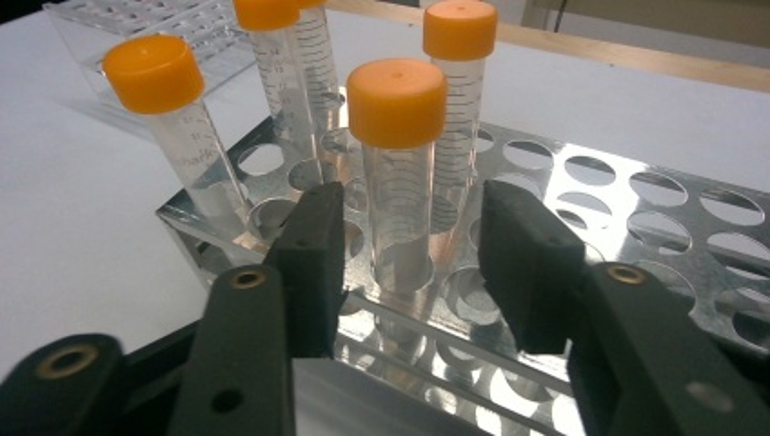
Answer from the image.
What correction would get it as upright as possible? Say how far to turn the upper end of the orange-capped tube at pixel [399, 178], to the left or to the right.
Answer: turn it 2 deg right
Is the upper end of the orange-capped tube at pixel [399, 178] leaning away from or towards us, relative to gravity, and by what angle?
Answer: 4 deg away
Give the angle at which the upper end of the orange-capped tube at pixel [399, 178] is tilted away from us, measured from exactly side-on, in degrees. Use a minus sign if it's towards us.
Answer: -41
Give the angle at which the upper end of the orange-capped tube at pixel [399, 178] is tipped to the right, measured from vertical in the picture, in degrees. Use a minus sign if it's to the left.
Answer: -1
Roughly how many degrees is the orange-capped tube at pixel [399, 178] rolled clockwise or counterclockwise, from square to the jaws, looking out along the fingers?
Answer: 3 deg CCW
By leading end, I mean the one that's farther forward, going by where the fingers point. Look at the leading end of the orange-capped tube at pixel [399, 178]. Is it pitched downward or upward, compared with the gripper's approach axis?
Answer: down
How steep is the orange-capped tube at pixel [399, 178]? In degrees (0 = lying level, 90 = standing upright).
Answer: 85 deg
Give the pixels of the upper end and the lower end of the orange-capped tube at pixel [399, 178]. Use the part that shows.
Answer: [397, 60] and [401, 291]
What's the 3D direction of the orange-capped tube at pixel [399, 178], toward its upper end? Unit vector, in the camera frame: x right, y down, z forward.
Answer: (-0.04, -0.73, -0.68)
